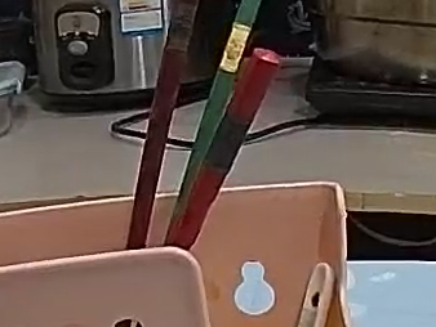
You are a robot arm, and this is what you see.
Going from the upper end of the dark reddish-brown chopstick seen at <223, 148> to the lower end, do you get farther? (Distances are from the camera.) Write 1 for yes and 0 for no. 1
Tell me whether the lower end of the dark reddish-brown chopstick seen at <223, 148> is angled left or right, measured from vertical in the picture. Left
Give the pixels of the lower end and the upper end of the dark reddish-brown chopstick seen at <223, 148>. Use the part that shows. <178, 247> and <271, 51>
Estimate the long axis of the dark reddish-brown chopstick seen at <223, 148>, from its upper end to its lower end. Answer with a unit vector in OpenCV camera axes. x=-0.35, y=0.78, z=0.52
